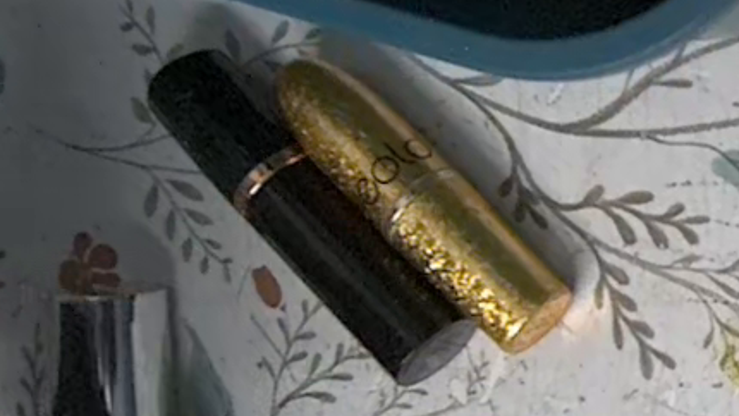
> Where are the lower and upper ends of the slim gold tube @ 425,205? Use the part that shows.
550,332 and 286,64
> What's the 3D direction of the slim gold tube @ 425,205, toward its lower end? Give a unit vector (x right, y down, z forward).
[0.62, 0.67, -0.40]
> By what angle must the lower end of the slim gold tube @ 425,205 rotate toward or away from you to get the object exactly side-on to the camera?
Turn it away from me by 23°.
